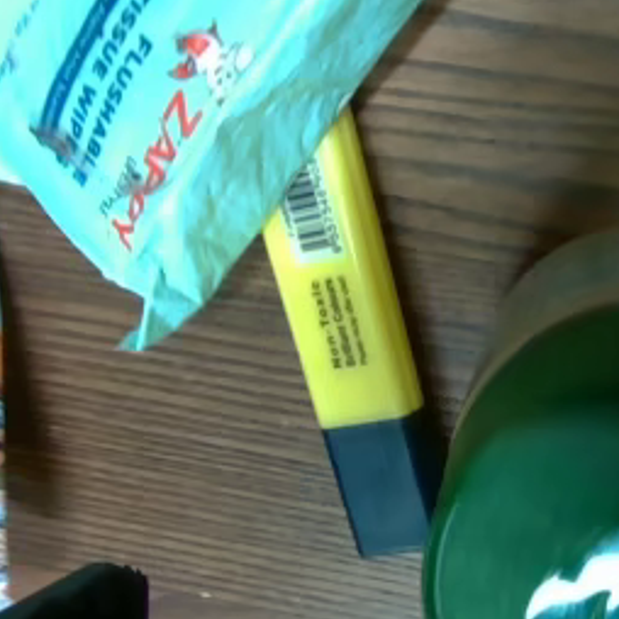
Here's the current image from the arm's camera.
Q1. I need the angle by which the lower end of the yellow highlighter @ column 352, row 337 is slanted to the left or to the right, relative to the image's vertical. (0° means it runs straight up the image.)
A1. right by 14°

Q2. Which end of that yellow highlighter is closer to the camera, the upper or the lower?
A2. upper

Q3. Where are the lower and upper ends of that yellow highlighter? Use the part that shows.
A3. column 406, row 550 and column 299, row 120

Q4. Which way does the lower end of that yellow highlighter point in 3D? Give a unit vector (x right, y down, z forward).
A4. x=0.24, y=0.96, z=0.15

